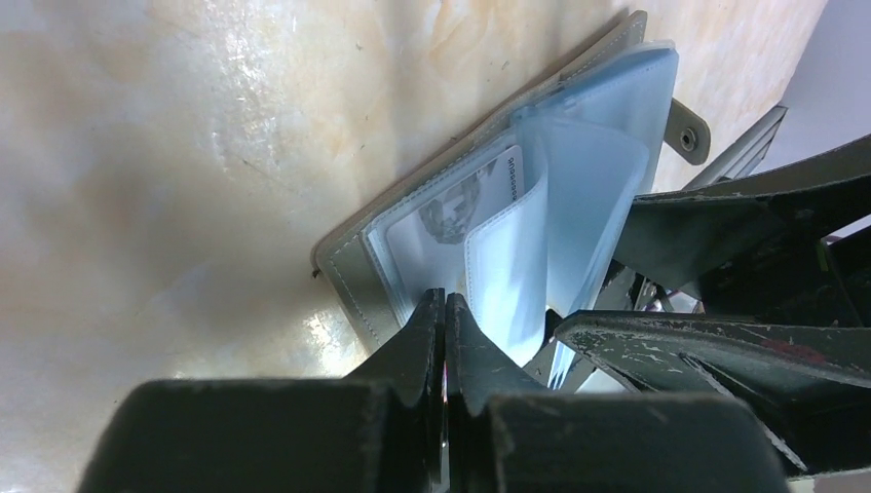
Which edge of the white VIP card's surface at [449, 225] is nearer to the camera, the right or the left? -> Left.
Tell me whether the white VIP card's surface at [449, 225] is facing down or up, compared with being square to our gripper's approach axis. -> Up.
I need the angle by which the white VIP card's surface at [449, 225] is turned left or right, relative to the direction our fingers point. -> Right by 40 deg.
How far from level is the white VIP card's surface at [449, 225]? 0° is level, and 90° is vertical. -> 11 deg.
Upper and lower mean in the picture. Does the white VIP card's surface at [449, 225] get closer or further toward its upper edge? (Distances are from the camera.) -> Closer.
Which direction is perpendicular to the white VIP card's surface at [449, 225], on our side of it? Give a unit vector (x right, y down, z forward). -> (0.60, 0.35, -0.72)
